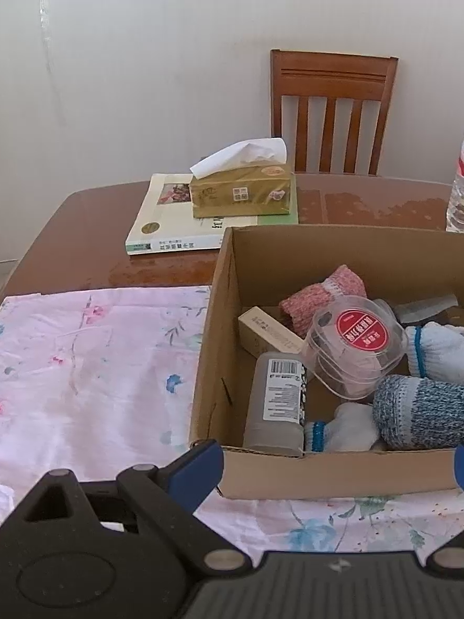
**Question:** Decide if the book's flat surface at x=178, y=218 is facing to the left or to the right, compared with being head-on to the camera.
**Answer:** left

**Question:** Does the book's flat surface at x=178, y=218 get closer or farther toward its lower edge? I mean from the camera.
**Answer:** closer

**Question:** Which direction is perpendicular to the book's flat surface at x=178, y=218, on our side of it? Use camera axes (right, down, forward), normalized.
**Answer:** (-0.12, -0.66, -0.75)

